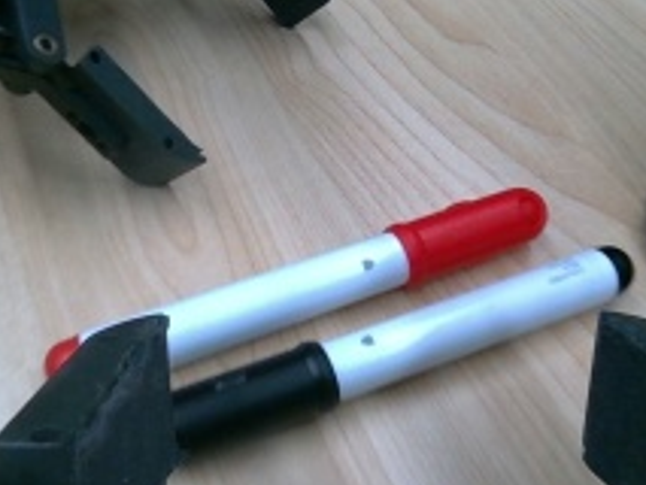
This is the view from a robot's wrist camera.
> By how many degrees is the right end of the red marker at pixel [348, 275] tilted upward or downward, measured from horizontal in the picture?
18 deg upward
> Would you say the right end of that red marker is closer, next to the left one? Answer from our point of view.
no
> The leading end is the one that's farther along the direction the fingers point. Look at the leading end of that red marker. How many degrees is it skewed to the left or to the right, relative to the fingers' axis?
69 deg to the right
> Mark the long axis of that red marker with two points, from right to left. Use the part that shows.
[546, 210] and [156, 339]
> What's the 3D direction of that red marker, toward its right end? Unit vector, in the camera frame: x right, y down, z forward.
(0.91, -0.28, 0.30)
